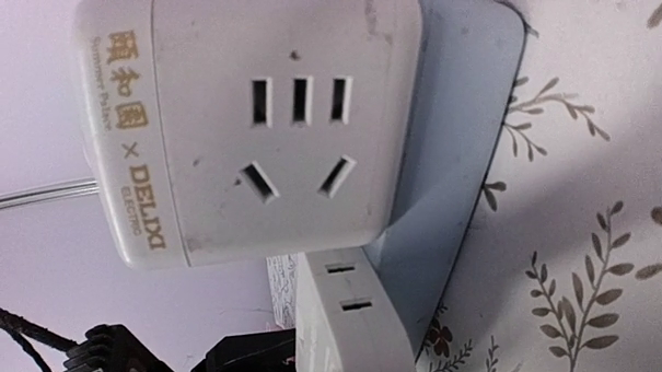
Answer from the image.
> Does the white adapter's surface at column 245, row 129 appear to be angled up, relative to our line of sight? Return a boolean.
false
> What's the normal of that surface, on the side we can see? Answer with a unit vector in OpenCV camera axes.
[0.23, 0.49, -0.84]
